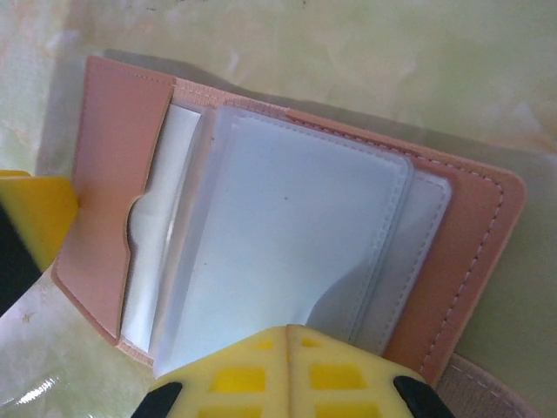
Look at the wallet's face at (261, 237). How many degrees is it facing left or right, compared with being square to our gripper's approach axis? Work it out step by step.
Normal (right, down, forward): x=-0.52, y=0.07, z=-0.85
Fingers: x=0.01, y=-0.42, z=0.91
Result: left by 32°
